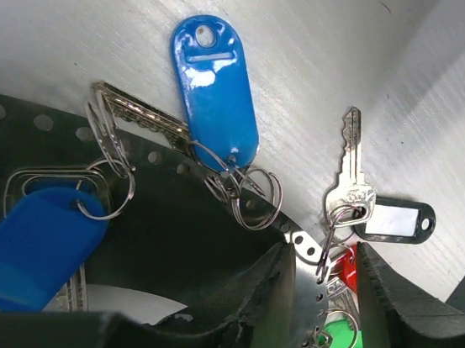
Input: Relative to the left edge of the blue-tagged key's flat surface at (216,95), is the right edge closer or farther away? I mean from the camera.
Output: farther away
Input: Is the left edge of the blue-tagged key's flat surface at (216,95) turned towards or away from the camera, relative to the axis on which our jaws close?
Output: towards
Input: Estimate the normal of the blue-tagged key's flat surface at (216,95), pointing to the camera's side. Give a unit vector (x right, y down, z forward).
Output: x=0.22, y=0.18, z=-0.96
